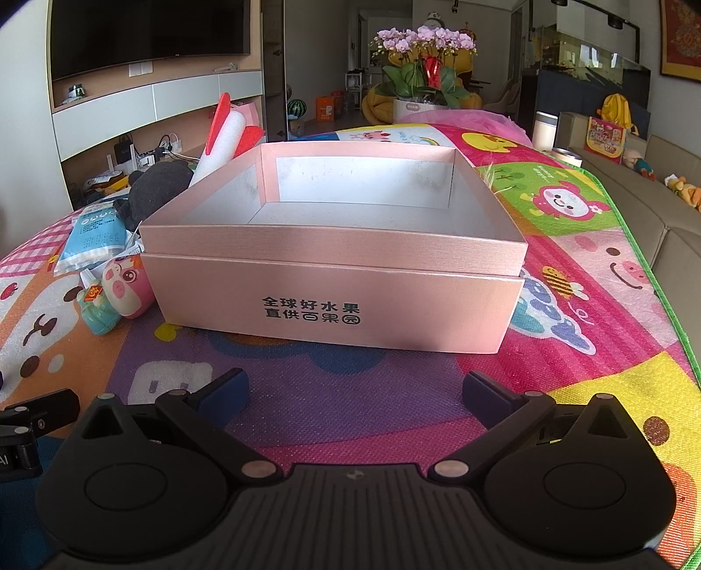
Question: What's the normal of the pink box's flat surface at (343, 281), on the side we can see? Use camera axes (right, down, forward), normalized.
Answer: x=-0.12, y=0.55, z=-0.83

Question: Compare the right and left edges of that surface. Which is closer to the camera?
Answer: The right edge

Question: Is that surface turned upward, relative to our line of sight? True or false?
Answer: False

